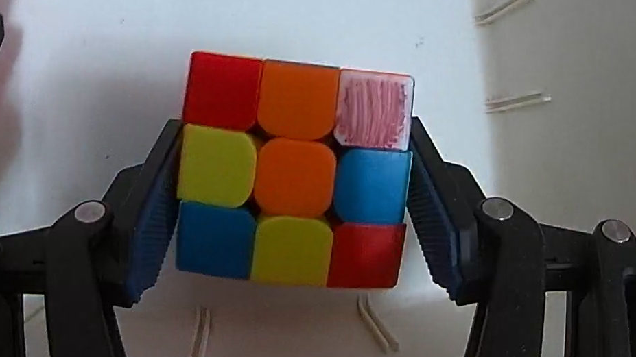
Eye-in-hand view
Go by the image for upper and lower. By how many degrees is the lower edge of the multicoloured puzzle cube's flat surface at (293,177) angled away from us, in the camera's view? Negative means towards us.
7
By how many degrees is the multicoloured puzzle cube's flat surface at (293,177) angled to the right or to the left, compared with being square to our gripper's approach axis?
to the right by 2°
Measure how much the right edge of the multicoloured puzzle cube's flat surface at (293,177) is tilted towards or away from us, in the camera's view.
away from us by 2°
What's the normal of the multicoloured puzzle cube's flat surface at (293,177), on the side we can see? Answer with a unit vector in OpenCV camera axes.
[0.08, 0.13, -0.99]
